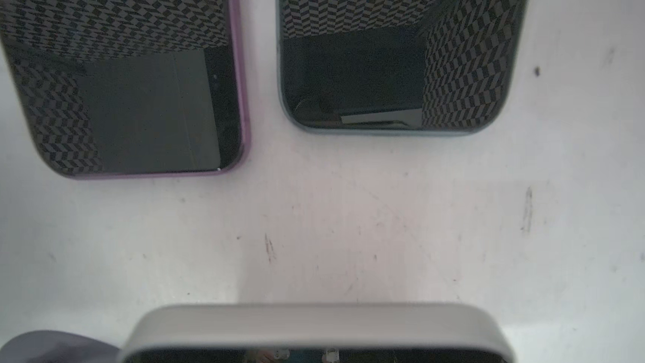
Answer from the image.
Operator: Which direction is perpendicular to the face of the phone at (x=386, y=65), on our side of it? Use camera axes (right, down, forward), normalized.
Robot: x=0.03, y=0.10, z=-0.99
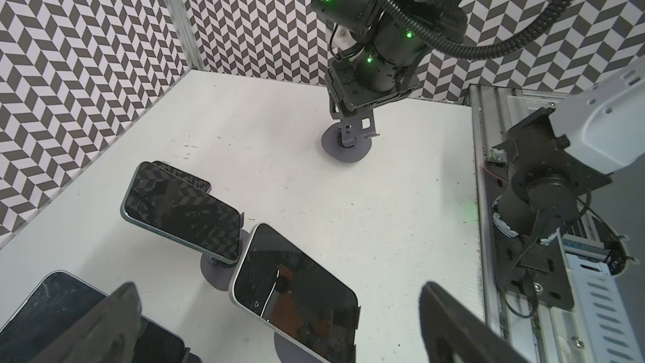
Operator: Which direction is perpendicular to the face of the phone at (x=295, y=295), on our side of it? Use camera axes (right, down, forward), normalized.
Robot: x=0.71, y=-0.30, z=-0.64
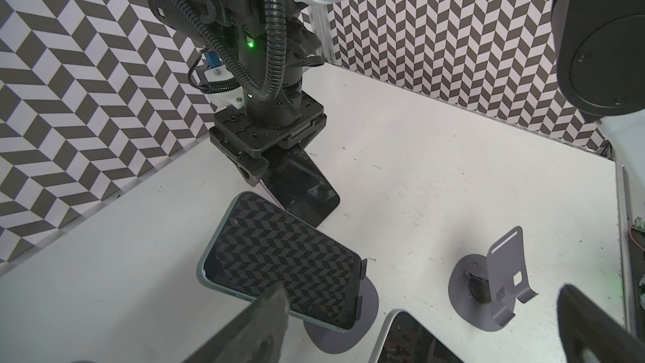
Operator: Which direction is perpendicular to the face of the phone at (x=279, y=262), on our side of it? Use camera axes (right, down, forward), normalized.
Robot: x=0.68, y=-0.30, z=-0.67
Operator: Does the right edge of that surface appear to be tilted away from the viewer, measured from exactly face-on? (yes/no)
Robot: Yes.
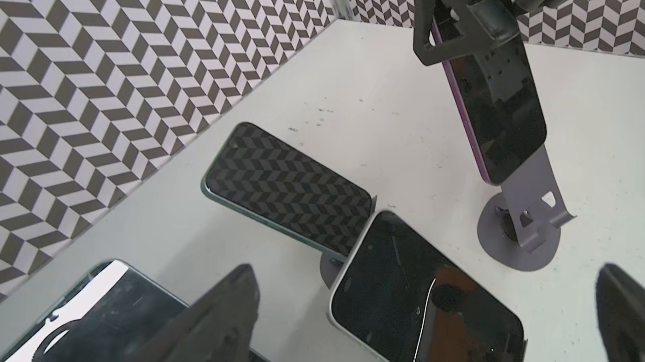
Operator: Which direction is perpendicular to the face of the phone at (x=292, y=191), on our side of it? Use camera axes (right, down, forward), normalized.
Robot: x=0.54, y=-0.35, z=-0.76
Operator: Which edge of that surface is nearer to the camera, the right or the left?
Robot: The left edge.
